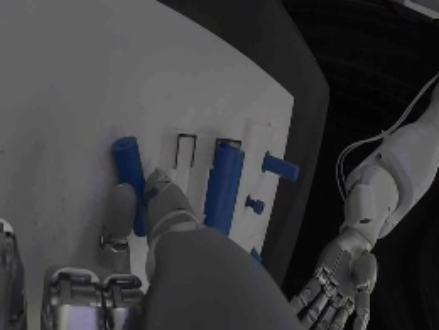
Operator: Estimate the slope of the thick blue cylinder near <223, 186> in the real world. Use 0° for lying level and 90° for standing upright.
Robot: 4 deg
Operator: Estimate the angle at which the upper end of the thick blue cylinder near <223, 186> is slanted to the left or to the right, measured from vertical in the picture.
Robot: 12 deg right
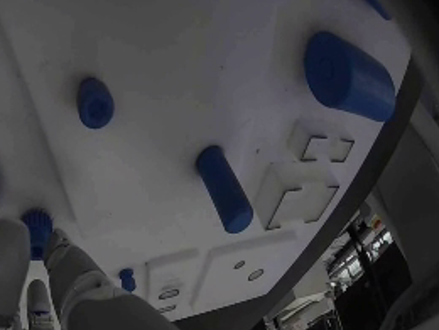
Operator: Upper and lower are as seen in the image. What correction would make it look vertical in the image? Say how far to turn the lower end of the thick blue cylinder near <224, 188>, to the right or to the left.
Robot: turn it 26 deg left
